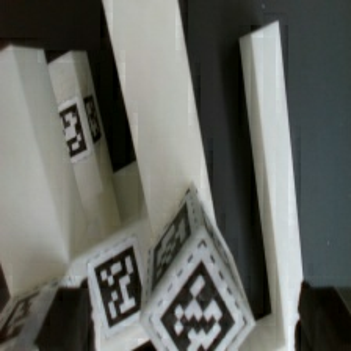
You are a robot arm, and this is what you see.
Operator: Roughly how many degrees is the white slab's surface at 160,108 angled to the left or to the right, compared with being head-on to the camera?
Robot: 0 deg.
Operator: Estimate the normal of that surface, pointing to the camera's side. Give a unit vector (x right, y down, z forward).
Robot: x=0.05, y=0.24, z=-0.97
